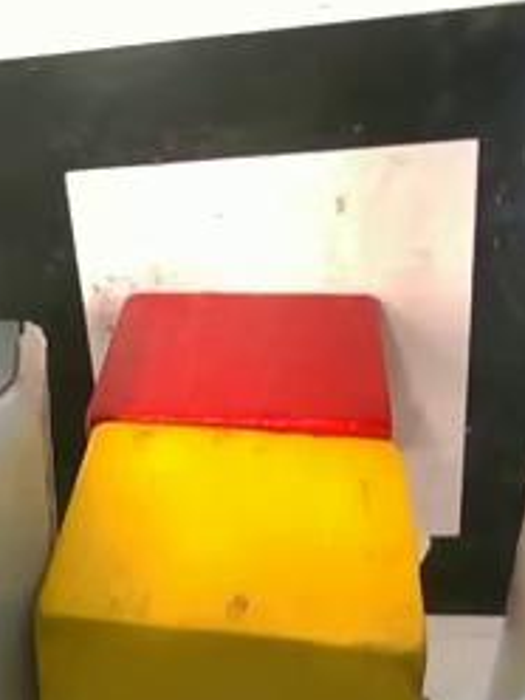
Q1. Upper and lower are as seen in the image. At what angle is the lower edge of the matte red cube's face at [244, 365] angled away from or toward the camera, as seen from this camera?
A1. 64 deg toward the camera

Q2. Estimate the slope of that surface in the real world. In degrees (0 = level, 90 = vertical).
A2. 89 deg

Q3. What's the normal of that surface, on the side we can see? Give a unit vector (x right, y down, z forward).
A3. [0.01, -0.90, -0.43]

